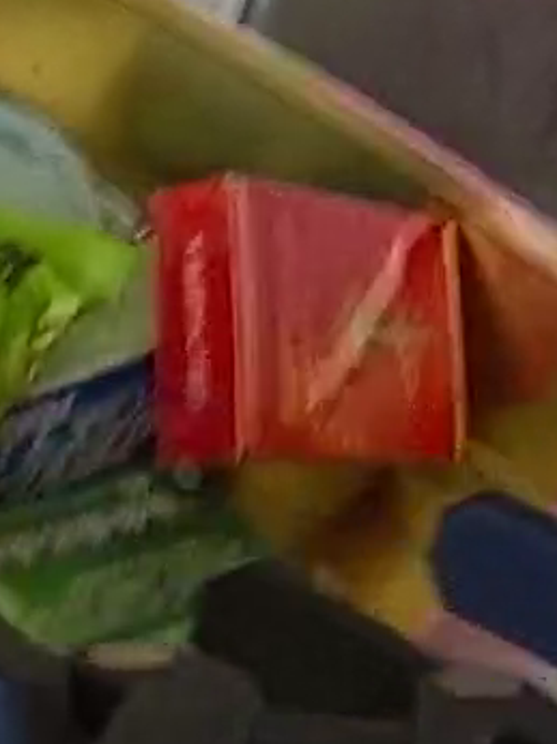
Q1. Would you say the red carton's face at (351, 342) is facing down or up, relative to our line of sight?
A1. Up

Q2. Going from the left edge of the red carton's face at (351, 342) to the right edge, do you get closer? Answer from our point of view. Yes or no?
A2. No

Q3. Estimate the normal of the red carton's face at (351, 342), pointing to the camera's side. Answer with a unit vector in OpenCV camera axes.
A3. [0.74, -0.23, -0.64]

